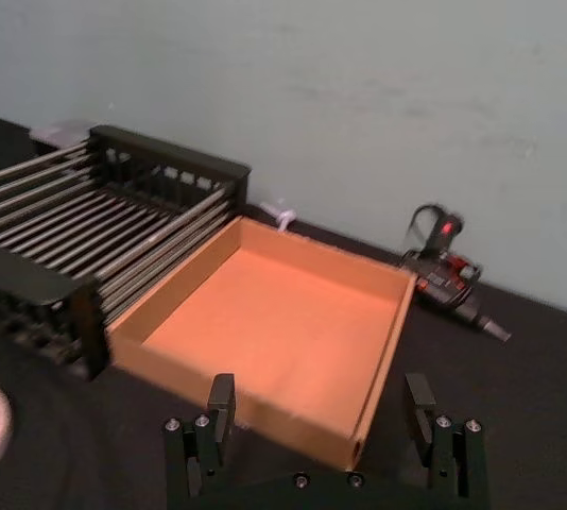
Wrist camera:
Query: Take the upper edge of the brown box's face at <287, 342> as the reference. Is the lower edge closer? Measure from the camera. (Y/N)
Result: Y
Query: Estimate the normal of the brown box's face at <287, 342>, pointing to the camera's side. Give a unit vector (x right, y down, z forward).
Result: (0.09, -0.82, -0.56)
